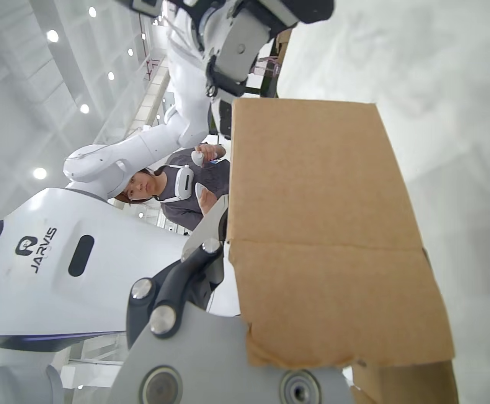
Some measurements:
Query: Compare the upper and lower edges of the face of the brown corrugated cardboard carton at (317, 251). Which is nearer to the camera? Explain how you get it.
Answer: Normal (right, down, forward): [0.05, -0.43, -0.90]
Result: the lower edge
